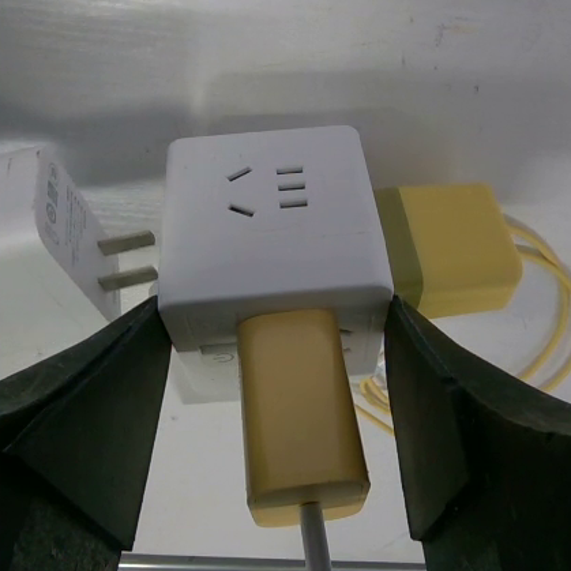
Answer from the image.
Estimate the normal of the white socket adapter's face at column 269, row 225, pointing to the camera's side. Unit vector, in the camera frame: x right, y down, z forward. [-0.05, -0.51, -0.86]
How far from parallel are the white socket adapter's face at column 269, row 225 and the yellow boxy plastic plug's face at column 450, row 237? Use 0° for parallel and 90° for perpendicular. 1°.
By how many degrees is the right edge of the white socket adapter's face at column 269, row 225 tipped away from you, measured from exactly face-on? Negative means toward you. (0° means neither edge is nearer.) -5
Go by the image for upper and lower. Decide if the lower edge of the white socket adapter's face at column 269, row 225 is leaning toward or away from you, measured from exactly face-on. Toward me.
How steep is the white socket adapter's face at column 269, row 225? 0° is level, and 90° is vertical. 68°.
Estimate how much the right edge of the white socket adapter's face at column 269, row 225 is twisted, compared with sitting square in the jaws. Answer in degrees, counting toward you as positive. 1
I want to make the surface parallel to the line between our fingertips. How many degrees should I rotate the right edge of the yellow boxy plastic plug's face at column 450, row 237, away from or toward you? Turn it 2° away from me.
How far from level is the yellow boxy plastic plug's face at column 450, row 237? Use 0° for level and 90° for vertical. 67°.
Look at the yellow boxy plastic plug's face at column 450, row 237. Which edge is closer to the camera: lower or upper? The lower edge.
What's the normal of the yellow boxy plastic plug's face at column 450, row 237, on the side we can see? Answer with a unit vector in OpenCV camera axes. [-0.06, -0.49, -0.87]
